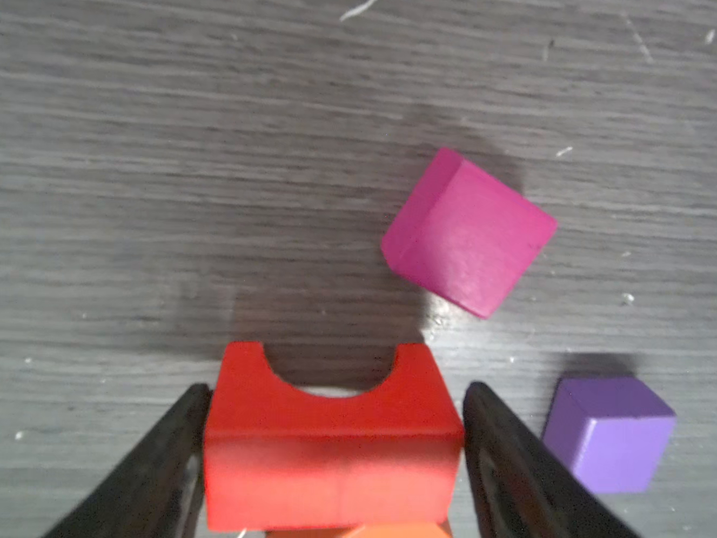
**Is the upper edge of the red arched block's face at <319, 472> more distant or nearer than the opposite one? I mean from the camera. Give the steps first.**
Normal (right, down, forward): (0.14, 0.43, -0.89)
Result: Nearer

